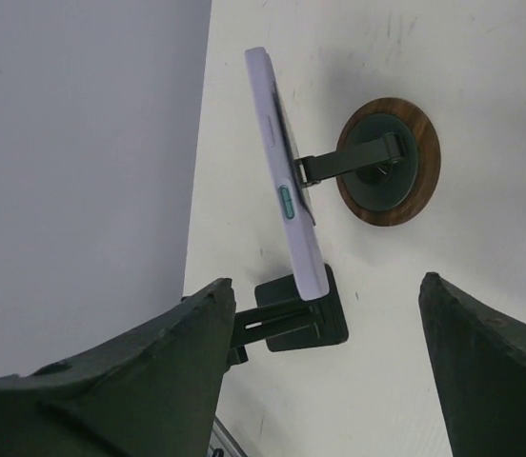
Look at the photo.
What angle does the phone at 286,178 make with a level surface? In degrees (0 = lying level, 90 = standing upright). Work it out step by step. Ends: upper 255,48; lower 316,298
Axis, lower to upper (right, down, forward): x=-0.23, y=-0.97, z=0.09
Up: x=-0.82, y=0.09, z=-0.57
Result: 3°
